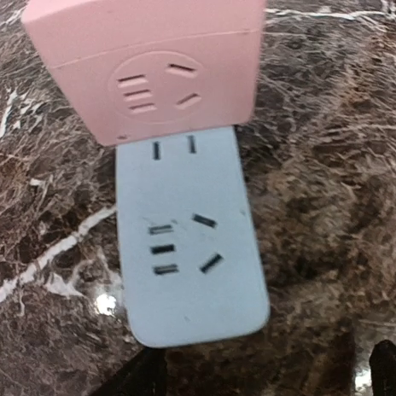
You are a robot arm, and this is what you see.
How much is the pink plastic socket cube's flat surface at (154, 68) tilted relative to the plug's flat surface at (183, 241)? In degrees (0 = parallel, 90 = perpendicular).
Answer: 89°
